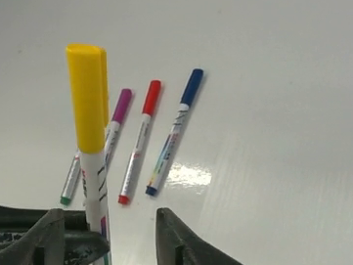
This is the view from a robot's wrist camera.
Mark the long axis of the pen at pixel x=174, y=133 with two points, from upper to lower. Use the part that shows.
x=199, y=69 and x=150, y=195
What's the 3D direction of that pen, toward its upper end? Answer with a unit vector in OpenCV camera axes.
x=0.33, y=-0.88, z=0.33
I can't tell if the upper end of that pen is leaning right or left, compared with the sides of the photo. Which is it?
right
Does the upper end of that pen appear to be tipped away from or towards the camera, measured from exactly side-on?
away from the camera
